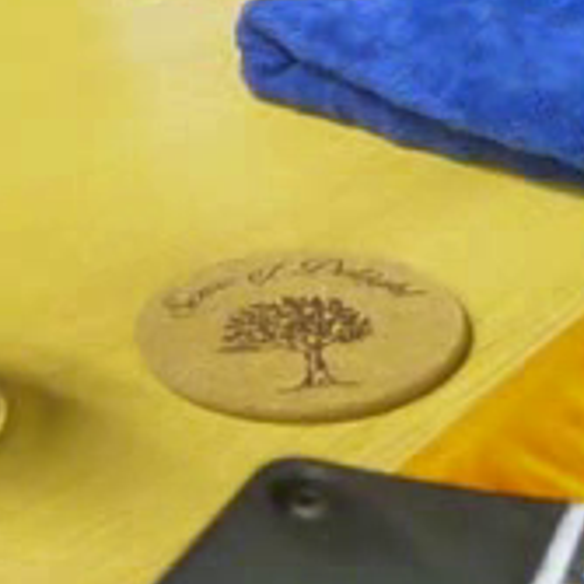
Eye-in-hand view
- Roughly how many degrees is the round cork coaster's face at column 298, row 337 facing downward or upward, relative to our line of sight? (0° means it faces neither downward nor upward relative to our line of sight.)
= Upward by 54°
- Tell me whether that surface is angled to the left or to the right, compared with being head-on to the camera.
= To the left
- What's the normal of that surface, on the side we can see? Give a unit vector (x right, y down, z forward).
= (-0.18, -0.82, -0.54)
